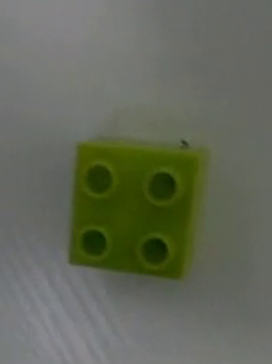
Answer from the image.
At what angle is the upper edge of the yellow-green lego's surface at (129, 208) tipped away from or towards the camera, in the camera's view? 7 degrees towards
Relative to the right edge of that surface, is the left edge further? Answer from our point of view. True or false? True
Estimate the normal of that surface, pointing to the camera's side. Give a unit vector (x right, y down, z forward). [-0.20, 0.09, -0.98]
